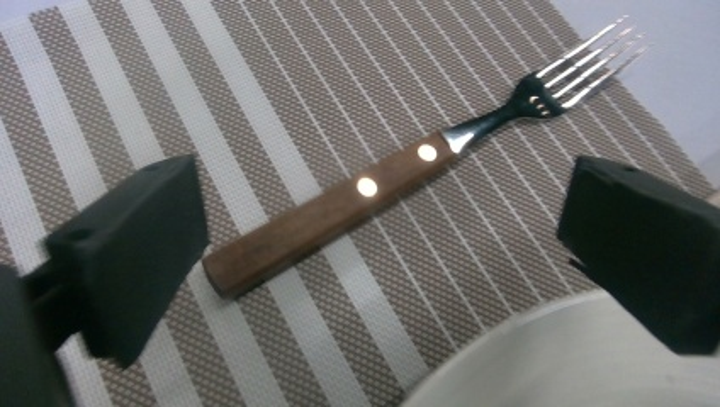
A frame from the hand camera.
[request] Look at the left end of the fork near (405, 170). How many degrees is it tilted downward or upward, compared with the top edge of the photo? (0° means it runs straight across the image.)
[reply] 30 degrees downward
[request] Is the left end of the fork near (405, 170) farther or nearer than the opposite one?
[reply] Nearer
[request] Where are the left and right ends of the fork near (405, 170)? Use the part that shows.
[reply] (211, 281) and (641, 36)
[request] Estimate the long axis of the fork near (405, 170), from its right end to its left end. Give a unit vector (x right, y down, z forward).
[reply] (-0.81, 0.47, -0.34)
